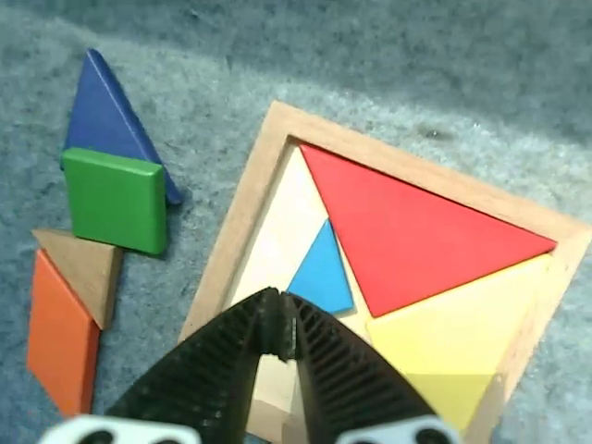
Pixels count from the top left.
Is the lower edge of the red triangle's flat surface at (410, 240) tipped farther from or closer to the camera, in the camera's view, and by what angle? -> farther from the camera by 7°
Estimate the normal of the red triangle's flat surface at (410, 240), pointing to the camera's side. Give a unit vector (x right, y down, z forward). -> [-0.12, 0.07, -0.99]
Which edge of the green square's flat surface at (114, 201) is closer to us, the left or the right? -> the right edge
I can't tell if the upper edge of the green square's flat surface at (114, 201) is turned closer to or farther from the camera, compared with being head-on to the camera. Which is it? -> closer to the camera
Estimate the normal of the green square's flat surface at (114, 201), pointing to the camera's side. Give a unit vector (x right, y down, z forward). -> [-0.20, 0.44, -0.88]
